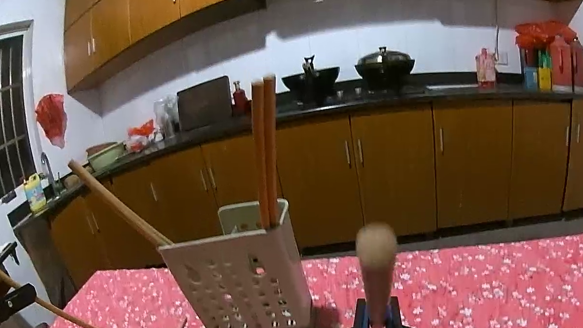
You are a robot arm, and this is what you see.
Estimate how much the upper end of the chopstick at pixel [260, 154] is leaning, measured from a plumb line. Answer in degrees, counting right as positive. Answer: 8
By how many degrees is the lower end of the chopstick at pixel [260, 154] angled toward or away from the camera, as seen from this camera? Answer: away from the camera by 40°
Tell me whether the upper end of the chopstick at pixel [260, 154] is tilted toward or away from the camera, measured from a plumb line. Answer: toward the camera
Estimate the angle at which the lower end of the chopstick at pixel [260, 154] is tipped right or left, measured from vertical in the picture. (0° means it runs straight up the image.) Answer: right by 3°
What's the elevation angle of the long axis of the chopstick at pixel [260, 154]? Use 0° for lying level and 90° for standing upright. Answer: 62°
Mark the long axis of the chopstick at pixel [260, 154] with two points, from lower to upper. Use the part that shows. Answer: [266, 229] and [258, 79]
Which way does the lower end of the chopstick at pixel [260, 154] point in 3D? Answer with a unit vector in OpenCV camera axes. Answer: x=-0.01, y=0.77, z=0.63
